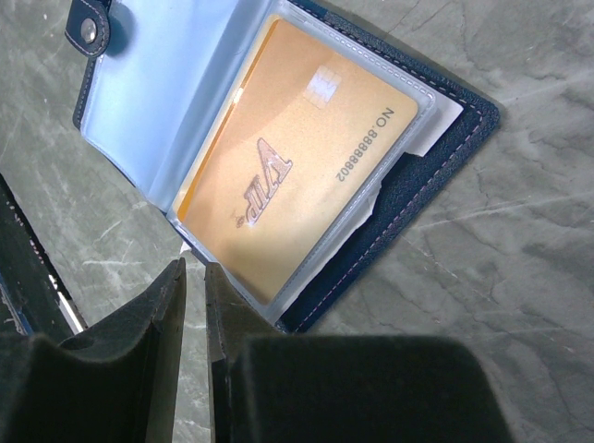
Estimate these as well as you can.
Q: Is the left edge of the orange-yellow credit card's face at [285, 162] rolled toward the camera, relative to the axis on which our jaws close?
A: Nope
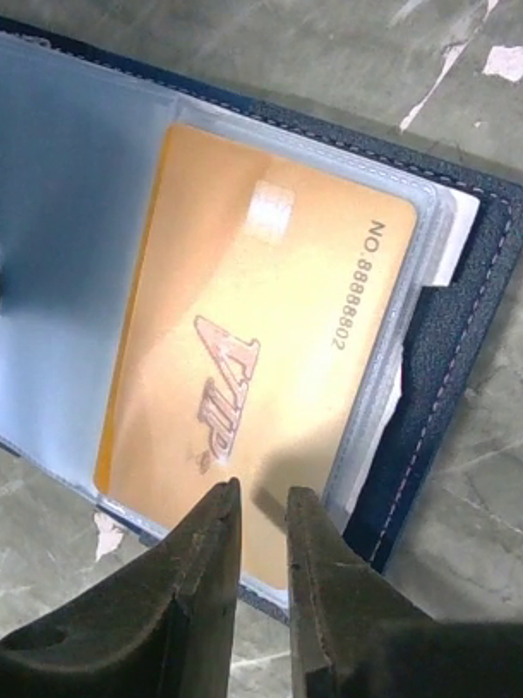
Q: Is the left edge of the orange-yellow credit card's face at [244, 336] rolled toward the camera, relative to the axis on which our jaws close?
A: Nope
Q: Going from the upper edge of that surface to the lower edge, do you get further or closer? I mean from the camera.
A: Further
